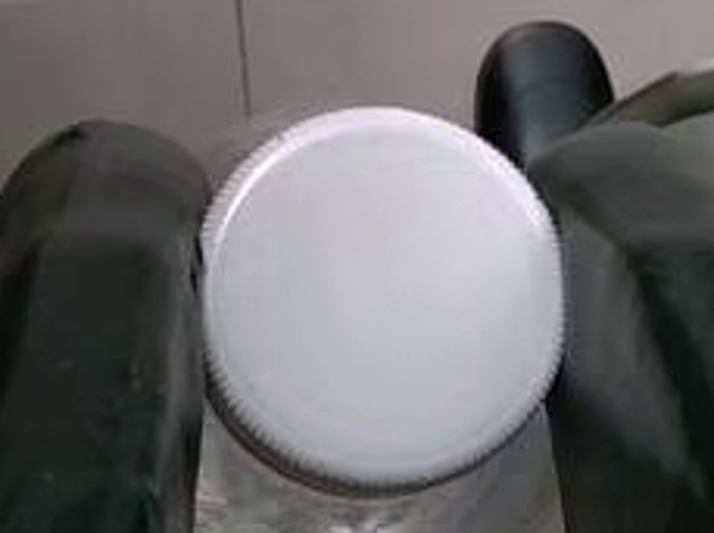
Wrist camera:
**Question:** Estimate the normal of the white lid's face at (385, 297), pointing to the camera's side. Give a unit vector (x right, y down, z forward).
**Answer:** (0.06, -0.19, -0.98)

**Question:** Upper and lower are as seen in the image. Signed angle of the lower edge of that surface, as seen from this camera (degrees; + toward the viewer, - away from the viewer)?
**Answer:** 10

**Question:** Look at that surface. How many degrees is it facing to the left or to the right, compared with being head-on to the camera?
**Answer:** 5 degrees right.

